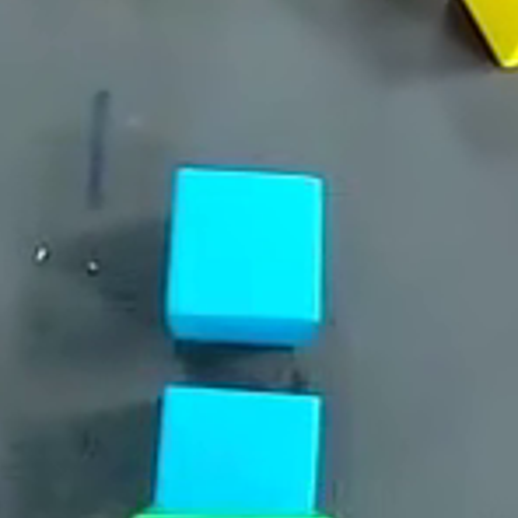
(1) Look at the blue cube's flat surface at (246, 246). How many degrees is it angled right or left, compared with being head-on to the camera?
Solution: right by 4 degrees
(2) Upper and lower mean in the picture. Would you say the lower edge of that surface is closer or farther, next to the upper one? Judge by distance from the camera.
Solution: closer
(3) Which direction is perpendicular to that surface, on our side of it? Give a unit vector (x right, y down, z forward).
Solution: (0.09, -0.28, -0.96)
